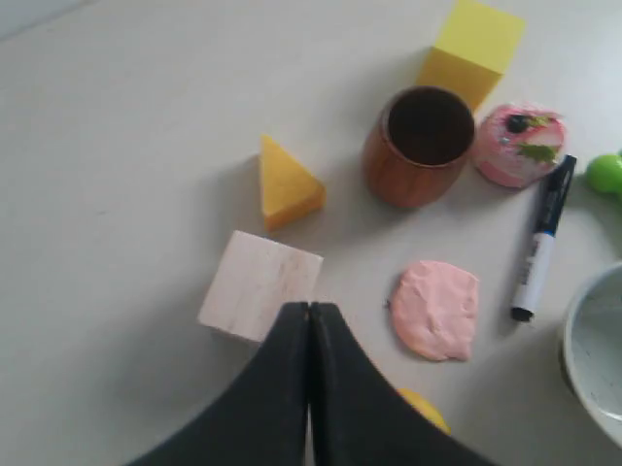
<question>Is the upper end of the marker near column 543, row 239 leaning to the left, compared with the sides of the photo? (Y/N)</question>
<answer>N</answer>
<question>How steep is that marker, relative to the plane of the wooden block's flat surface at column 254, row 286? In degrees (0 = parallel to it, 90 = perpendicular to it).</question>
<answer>3 degrees</answer>
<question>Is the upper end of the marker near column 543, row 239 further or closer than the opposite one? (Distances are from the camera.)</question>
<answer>further</answer>
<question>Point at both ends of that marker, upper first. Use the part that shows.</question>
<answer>column 565, row 154 and column 521, row 321</answer>
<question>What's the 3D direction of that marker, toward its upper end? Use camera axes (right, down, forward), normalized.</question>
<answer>x=0.41, y=-0.84, z=0.36</answer>
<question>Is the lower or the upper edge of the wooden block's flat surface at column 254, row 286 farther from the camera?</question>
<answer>upper</answer>
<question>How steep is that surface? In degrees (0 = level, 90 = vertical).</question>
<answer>1 degree</answer>
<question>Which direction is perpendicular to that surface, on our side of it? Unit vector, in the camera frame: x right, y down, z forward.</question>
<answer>x=0.03, y=-0.32, z=-0.95</answer>
